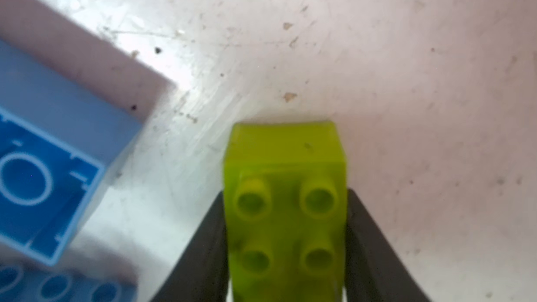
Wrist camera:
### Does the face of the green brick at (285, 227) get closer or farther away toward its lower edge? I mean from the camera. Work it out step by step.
Normal (right, down, forward): [-0.04, 0.48, -0.87]
Result: Farther away.

